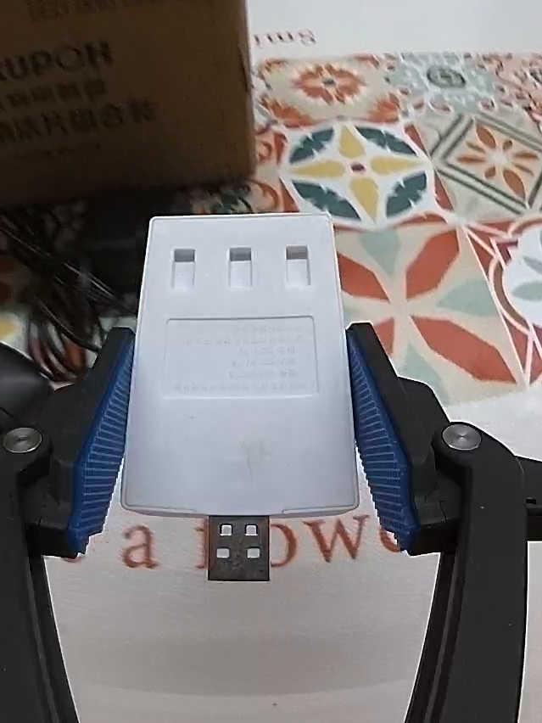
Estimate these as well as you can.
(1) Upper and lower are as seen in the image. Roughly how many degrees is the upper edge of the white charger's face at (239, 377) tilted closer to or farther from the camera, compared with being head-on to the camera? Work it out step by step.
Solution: Normal (right, down, forward): (0.03, -0.37, -0.93)
Result: farther by 20 deg
